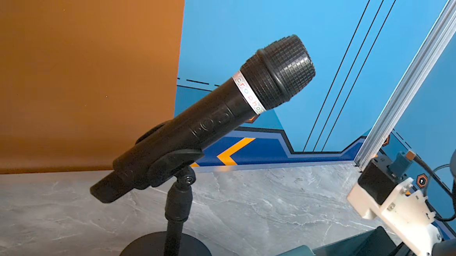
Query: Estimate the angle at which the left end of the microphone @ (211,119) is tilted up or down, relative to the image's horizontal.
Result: down by 35 degrees
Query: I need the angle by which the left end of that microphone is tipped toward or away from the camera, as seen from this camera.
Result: away from the camera by 16 degrees
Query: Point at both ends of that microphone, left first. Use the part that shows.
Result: (96,198) and (307,52)
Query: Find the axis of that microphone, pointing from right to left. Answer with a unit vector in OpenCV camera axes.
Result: [-0.79, 0.57, 0.23]
